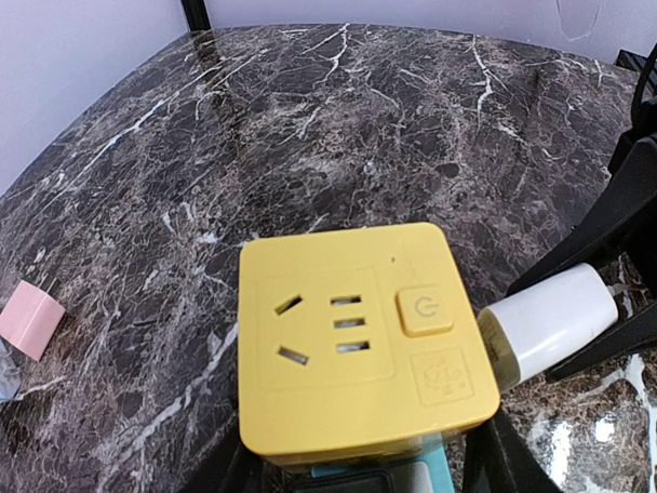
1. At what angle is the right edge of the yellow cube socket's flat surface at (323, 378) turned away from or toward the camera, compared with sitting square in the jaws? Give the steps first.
Normal (right, down, forward): x=-0.03, y=-0.61, z=-0.79
Line between the fingertips: x=1.00, y=-0.02, z=-0.04
Result: 1 degree away
